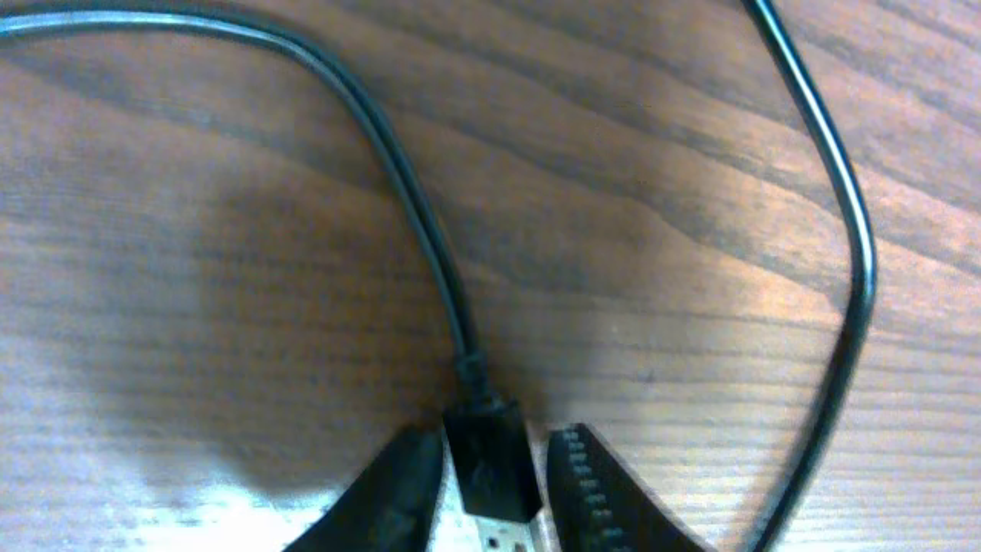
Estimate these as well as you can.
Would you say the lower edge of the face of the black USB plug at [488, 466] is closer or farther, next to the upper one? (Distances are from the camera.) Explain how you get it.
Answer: Normal (right, down, forward): (-0.28, 0.24, -0.93)
Result: farther
